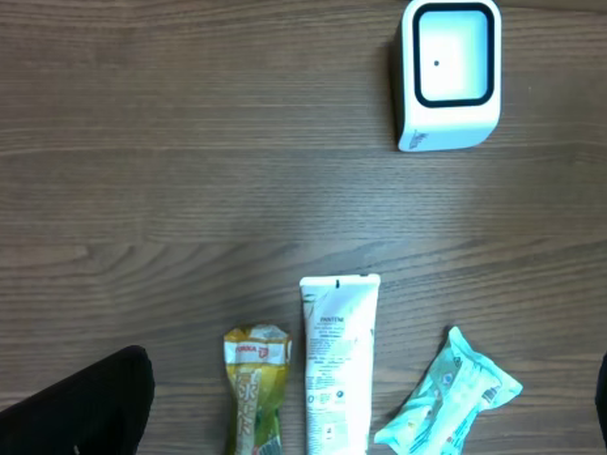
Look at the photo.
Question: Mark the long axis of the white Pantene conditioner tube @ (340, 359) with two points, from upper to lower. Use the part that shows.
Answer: (342, 274) and (338, 454)

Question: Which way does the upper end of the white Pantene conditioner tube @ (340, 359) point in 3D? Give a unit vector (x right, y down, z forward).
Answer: [0.04, -0.98, 0.19]

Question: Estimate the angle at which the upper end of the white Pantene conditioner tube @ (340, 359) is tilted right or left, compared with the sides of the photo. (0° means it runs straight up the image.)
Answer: Right by 1°

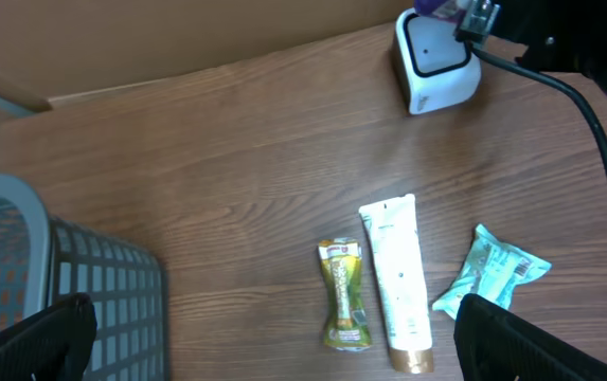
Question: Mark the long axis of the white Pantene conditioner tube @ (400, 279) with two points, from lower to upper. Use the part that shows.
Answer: (416, 373) and (385, 197)

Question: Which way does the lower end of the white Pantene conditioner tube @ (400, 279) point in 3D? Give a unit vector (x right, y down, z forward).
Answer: [0.09, 0.94, -0.32]

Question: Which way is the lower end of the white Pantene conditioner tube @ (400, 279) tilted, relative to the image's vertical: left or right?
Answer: Right

